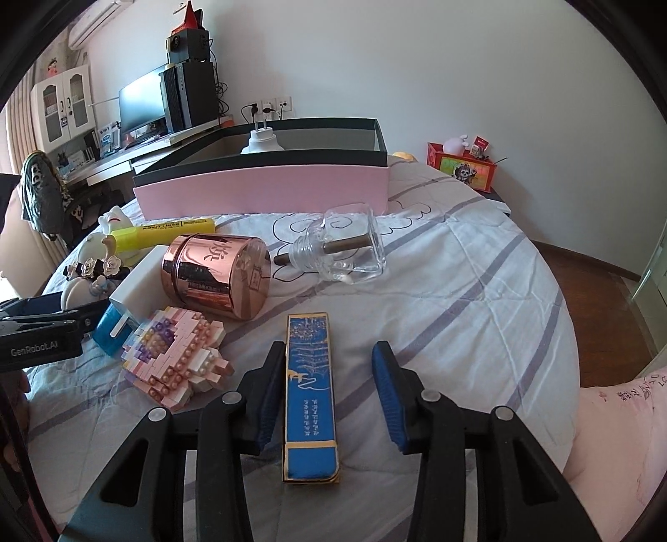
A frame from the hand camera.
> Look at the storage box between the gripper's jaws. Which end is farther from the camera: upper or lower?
upper
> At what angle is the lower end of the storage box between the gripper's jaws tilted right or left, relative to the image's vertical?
right by 1 degree
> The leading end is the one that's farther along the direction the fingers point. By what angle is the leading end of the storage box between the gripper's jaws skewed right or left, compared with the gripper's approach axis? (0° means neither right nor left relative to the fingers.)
left by 4 degrees
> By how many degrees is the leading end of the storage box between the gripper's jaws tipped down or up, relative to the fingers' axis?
up by 24 degrees
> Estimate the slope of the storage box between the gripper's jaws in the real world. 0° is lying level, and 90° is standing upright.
5 degrees
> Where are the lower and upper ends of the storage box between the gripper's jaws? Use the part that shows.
[312, 483] and [308, 313]
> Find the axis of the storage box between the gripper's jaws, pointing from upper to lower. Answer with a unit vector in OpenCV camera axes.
[0.08, 0.57, -0.82]
